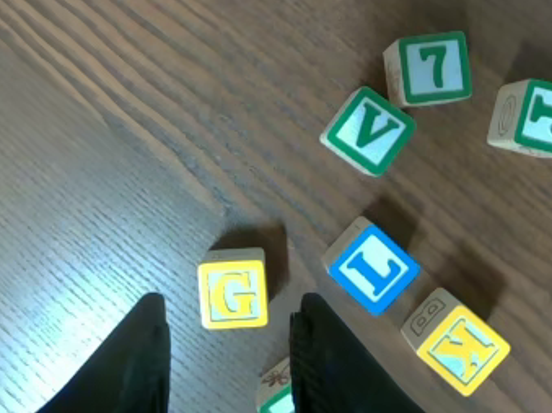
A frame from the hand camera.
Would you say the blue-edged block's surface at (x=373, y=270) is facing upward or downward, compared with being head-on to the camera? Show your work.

Normal (right, down, forward): [0.01, 0.11, -0.99]
Result: down

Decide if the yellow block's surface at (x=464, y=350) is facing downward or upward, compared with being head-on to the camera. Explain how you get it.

Normal (right, down, forward): [0.01, 0.11, -0.99]
Result: down

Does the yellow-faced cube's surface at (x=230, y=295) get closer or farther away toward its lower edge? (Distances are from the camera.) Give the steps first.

Normal (right, down, forward): [0.00, 0.11, -0.99]
Result: farther away

